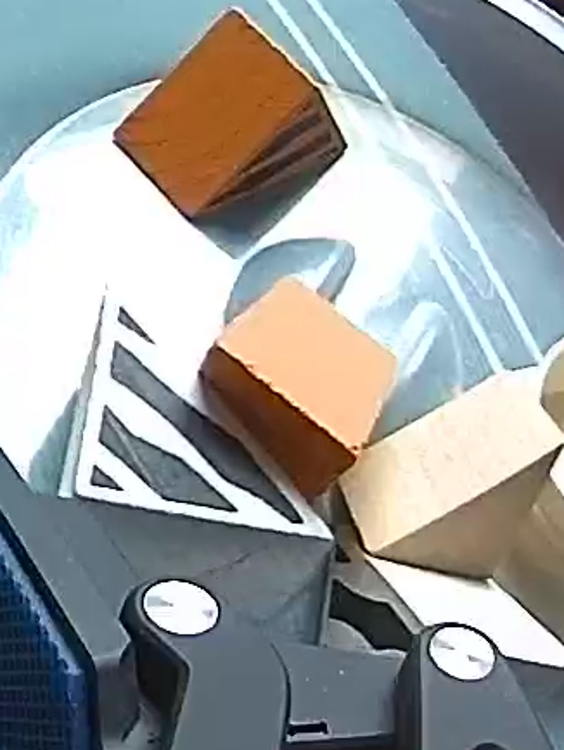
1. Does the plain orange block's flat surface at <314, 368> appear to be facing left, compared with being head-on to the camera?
No
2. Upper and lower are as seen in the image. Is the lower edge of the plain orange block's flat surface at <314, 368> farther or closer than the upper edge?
Closer
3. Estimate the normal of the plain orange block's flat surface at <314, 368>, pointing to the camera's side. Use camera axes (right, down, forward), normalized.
x=0.56, y=-0.76, z=-0.32
